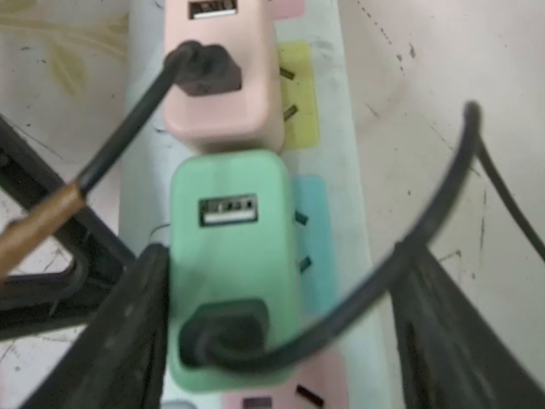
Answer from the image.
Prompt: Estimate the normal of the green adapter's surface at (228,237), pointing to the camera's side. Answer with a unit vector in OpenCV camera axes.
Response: x=-0.02, y=-0.01, z=-1.00

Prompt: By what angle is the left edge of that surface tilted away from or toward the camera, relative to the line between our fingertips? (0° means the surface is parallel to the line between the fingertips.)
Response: 0 degrees

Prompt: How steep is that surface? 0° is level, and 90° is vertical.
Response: 4 degrees

